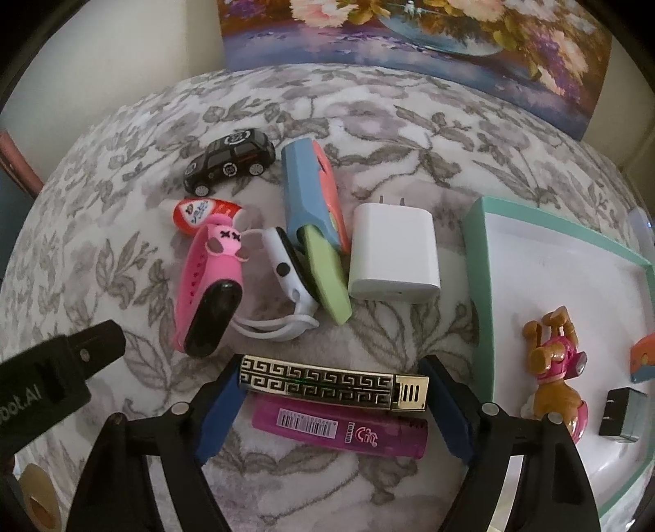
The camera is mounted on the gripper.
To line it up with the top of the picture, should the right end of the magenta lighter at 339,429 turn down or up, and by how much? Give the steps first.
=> Ends: right 427,440; left 252,408
Result: Turn it up by 10 deg
